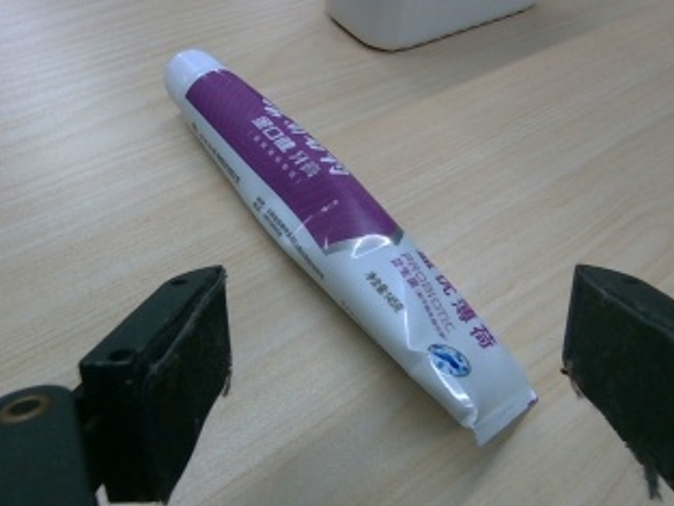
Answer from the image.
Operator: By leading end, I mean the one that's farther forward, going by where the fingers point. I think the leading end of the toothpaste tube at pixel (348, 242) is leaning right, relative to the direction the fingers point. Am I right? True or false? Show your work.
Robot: Ends: upper (178, 55); lower (511, 422)
Axis, lower to upper (right, down, forward): (-0.58, -0.66, 0.48)
Fingers: (0.05, -0.29, 0.96)
Result: false
